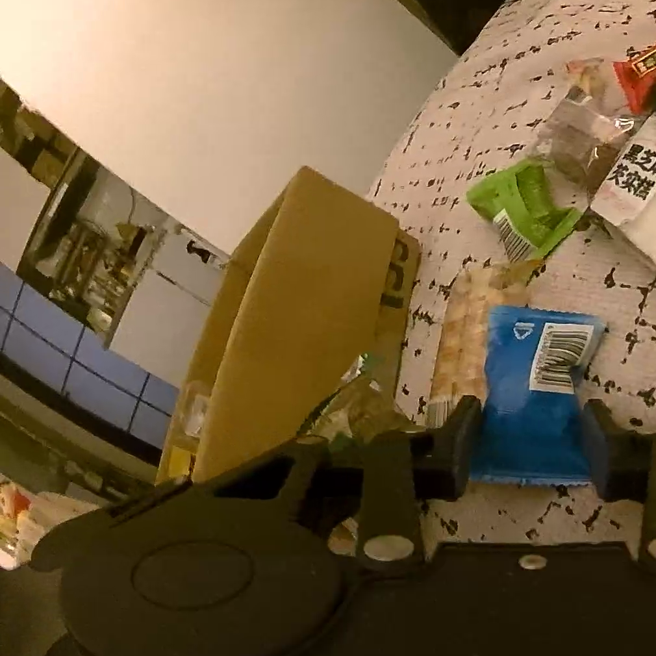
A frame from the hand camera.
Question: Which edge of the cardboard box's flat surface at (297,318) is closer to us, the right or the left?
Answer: Left

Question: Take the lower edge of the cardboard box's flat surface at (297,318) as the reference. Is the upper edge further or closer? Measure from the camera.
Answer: Further

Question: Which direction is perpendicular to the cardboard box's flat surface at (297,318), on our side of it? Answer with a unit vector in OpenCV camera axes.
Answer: x=0.43, y=-0.31, z=-0.85

